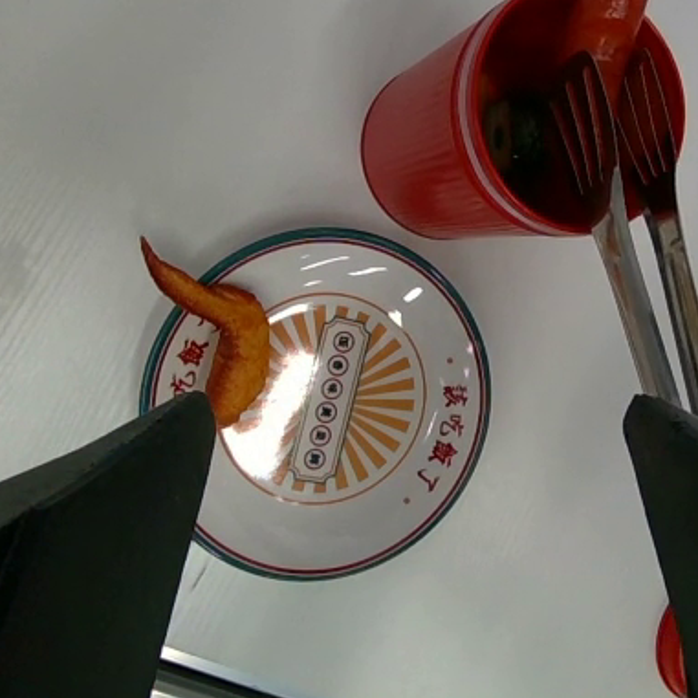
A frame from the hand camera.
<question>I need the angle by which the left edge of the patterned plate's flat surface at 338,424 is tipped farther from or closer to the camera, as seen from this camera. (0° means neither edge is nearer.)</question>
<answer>15° closer</answer>
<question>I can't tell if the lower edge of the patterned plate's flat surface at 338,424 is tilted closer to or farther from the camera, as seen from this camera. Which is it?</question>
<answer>farther</answer>
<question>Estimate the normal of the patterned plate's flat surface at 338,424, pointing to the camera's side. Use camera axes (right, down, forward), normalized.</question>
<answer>[0.27, 0.11, -0.96]</answer>
